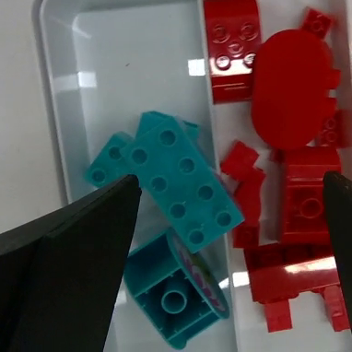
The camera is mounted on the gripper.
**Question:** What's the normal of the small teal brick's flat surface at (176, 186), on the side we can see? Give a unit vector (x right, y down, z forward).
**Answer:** (-0.19, 0.06, -0.98)

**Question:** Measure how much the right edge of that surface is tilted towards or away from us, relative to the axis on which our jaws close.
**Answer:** 0°

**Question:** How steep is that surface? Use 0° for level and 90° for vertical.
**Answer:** 9°

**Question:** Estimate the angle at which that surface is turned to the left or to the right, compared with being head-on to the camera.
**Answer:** To the left by 11°

